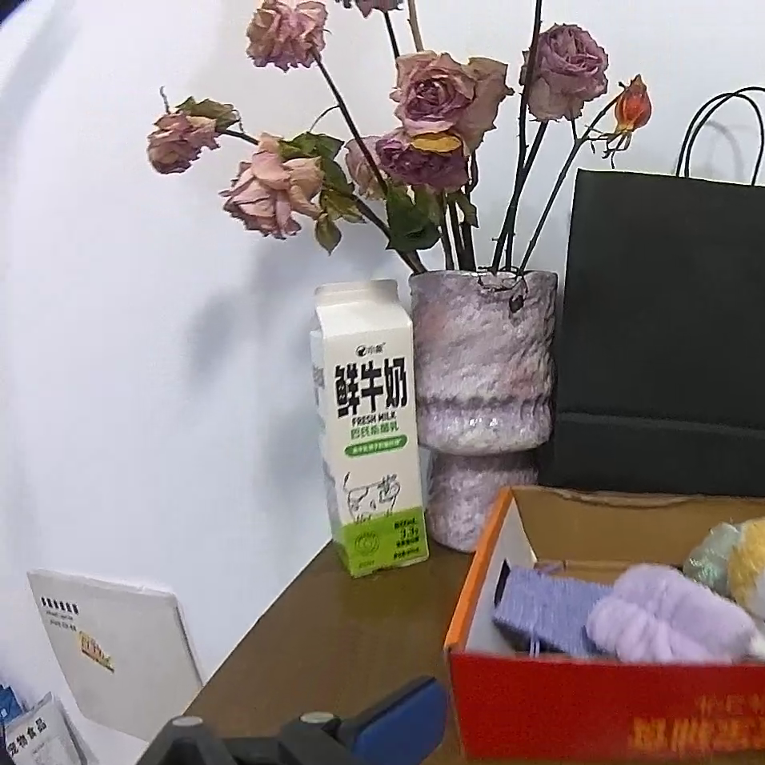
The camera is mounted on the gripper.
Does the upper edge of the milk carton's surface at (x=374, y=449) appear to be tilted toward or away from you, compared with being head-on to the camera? Toward
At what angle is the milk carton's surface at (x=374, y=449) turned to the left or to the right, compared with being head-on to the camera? 15° right
